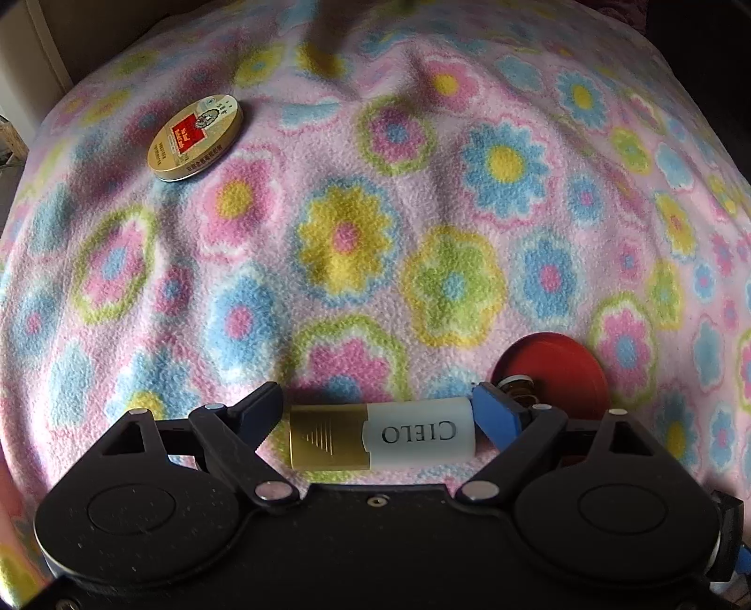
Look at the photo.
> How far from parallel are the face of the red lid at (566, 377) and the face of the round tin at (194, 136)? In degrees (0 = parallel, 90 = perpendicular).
3 degrees
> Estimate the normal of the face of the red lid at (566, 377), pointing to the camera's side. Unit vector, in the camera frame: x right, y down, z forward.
[-0.12, -0.28, -0.95]
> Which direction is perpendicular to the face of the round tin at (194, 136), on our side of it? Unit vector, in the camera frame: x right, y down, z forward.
[-0.13, -0.33, -0.93]
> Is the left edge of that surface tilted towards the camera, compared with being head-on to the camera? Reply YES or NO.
NO
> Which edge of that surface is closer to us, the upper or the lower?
the lower edge
